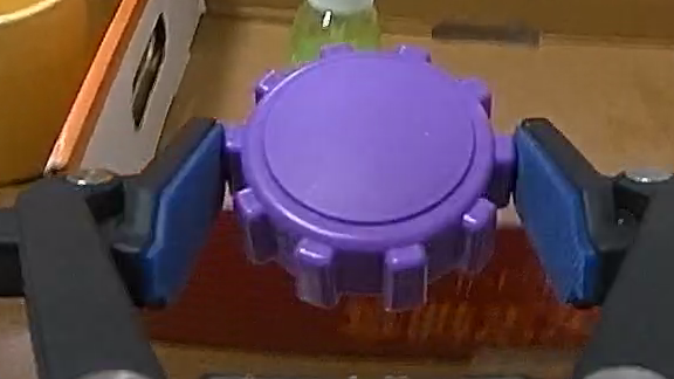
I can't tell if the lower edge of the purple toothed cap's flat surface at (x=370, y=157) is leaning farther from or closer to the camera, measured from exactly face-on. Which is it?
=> closer
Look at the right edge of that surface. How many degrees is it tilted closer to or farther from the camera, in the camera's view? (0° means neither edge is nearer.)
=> 0°
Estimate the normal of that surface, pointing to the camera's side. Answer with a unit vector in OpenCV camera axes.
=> [-0.04, -0.56, -0.83]
